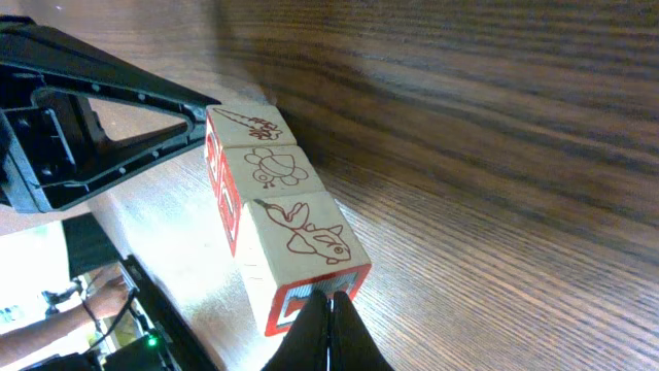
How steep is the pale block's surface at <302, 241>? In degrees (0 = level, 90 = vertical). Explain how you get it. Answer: Normal (right, down, forward): x=0.22, y=-0.75, z=-0.63
Up: x=-0.70, y=0.29, z=-0.65
Result: 88°
